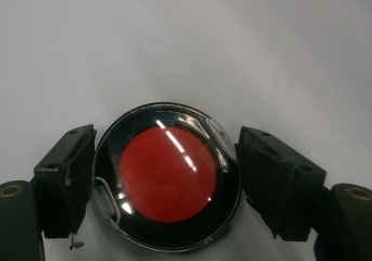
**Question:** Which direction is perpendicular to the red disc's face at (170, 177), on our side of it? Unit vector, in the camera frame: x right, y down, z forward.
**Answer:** x=0.17, y=-0.37, z=-0.91

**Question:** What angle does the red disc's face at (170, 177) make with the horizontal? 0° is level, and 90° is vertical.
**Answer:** 1°

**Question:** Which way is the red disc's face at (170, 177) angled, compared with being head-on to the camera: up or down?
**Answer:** up

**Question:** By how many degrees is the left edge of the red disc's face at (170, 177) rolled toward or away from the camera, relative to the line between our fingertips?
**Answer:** 0°

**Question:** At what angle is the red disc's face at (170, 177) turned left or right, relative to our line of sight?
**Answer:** 7° right

